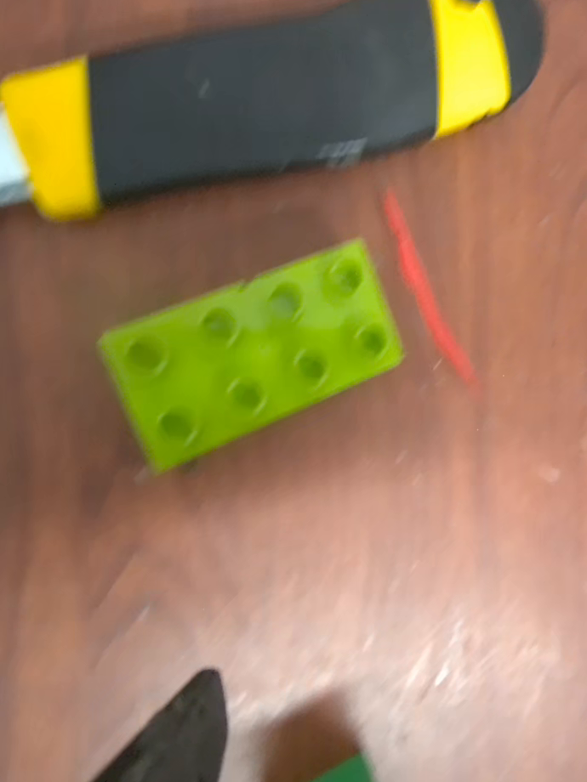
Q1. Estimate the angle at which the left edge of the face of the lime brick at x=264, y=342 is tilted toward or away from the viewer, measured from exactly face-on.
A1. Toward the viewer by 1 deg.

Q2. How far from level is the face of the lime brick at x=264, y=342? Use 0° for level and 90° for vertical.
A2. 1 deg.

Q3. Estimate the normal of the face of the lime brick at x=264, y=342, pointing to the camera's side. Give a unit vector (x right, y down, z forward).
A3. (0.06, 0.07, -1.00)

